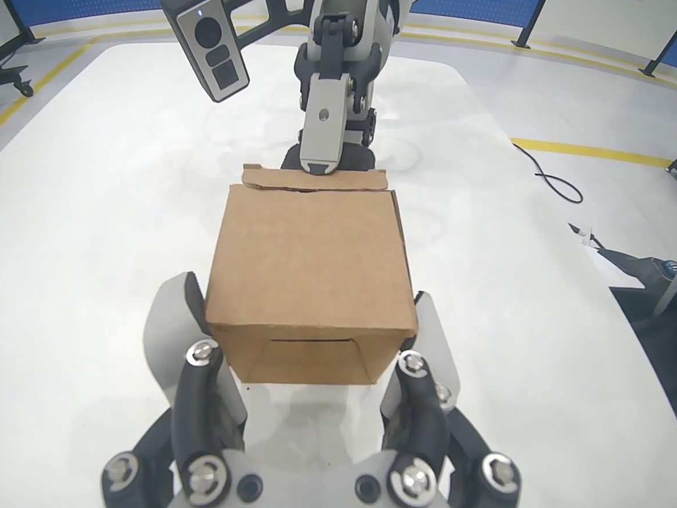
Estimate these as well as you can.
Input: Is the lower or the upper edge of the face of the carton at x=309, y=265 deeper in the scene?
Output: Upper.
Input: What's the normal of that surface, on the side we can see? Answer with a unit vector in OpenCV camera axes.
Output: x=0.11, y=-0.65, z=-0.75
